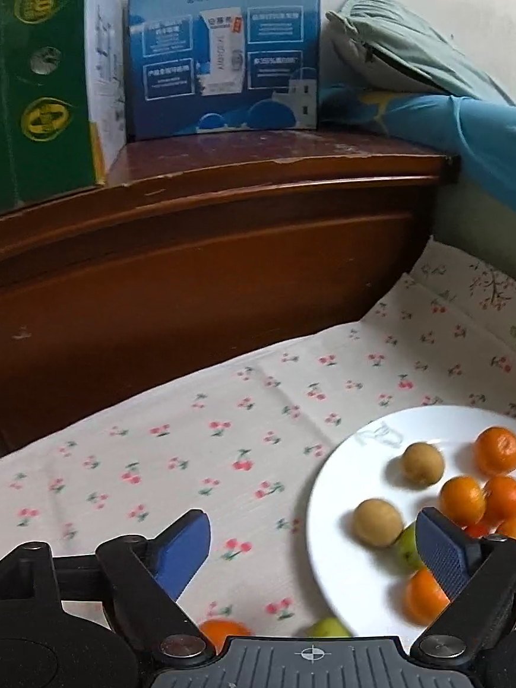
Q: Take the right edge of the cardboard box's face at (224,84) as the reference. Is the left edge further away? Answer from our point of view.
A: Yes
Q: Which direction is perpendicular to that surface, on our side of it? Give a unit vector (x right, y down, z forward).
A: (-0.12, 0.55, -0.83)
